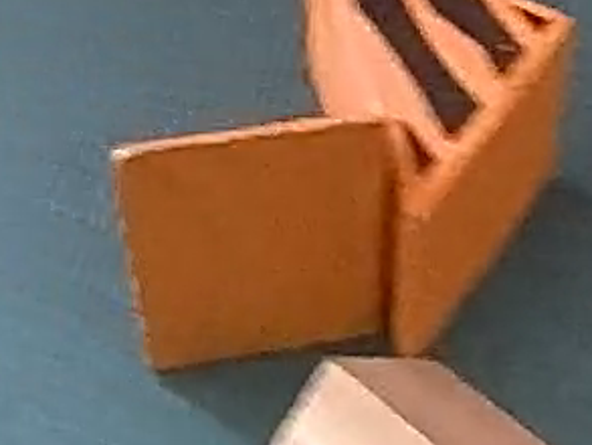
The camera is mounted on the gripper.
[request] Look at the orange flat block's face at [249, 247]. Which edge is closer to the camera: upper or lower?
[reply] upper
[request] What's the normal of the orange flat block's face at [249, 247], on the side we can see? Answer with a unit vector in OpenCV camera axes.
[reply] (0.16, 0.72, -0.67)
